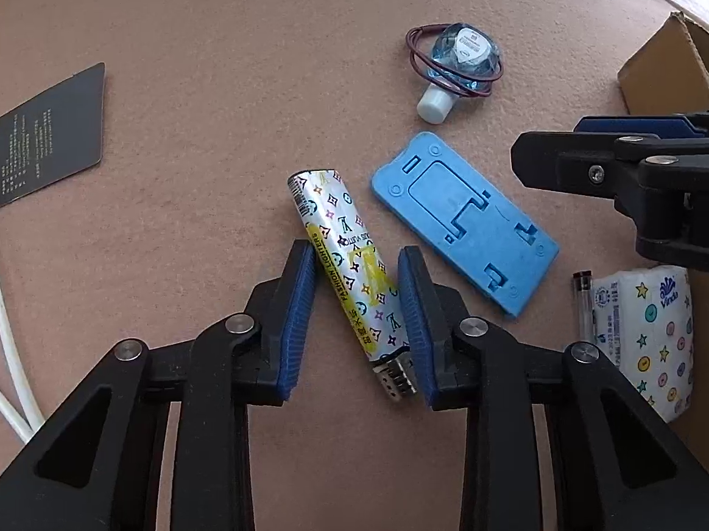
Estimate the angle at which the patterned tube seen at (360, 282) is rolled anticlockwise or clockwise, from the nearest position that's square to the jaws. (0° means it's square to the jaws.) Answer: 27° anticlockwise
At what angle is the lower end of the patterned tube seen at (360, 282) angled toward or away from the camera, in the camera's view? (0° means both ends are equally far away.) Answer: 0°
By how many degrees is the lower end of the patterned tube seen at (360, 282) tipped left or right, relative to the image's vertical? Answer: 23° right
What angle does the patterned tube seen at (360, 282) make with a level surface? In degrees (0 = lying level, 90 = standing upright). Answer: 2°
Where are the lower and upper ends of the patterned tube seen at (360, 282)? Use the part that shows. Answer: (410, 395) and (313, 166)
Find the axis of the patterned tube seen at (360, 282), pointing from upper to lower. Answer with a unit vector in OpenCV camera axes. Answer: x=0.38, y=0.92, z=-0.04
